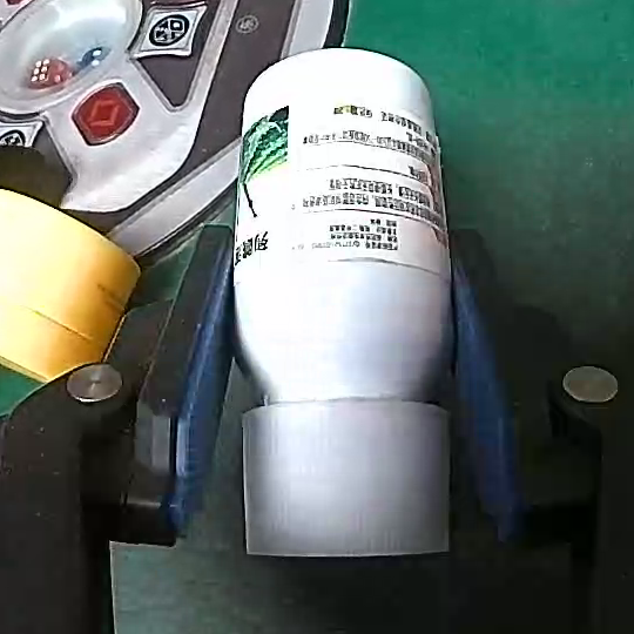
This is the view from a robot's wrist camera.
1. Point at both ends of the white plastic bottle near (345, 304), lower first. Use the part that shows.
(346, 558) and (344, 47)
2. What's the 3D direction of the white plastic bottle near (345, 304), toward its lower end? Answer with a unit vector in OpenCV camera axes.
(-0.01, 0.98, -0.17)
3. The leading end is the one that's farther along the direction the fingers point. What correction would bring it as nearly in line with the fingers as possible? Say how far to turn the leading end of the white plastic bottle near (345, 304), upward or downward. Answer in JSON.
{"turn": "down", "degrees": 46}
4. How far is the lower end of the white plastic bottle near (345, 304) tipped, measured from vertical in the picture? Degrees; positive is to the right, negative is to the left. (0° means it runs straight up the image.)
0
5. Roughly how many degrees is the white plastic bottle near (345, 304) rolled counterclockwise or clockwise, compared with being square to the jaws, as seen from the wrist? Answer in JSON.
{"direction": "none", "degrees": 0}
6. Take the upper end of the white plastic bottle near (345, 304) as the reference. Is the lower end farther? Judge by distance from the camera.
no
